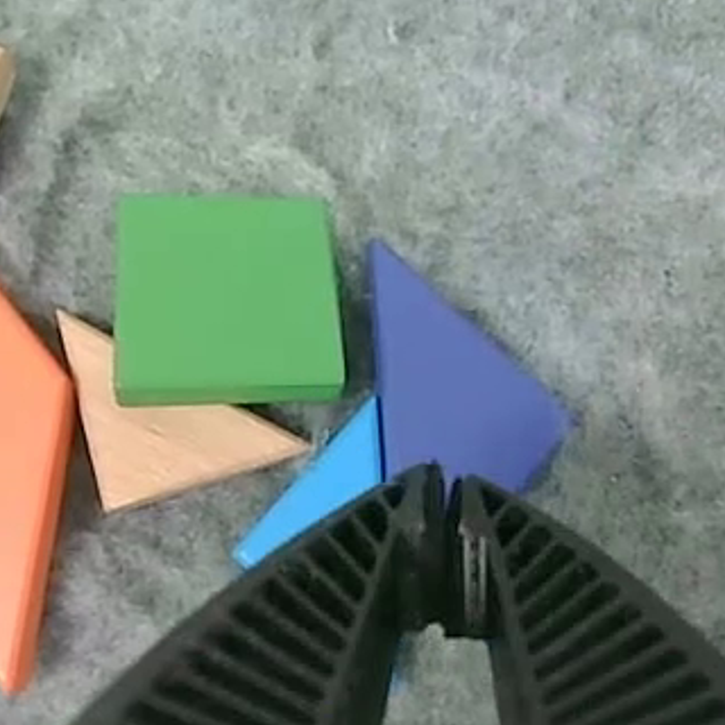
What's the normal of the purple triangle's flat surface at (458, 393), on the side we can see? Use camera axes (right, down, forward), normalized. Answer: [0.05, -0.24, -0.97]
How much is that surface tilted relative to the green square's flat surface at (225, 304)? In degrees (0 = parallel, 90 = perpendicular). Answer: 6 degrees.
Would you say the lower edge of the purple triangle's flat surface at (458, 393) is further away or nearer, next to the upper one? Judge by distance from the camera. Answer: Nearer.
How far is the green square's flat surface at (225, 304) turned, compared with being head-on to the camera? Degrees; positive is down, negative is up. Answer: -23
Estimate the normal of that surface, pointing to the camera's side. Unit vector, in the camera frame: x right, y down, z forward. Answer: [0.08, -0.33, -0.94]
